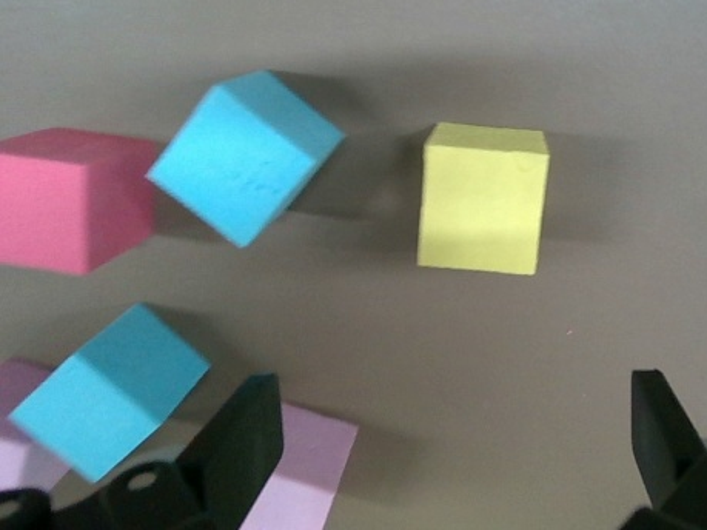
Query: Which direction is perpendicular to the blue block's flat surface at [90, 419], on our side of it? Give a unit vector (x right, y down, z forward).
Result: [-0.24, 0.40, -0.89]
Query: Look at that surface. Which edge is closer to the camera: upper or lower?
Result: upper
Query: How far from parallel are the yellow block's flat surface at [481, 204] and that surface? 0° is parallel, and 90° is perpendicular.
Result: 1°
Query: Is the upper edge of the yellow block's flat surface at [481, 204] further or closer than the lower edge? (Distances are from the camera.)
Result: closer
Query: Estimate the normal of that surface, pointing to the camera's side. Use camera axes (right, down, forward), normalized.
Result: [-0.26, 0.39, -0.88]
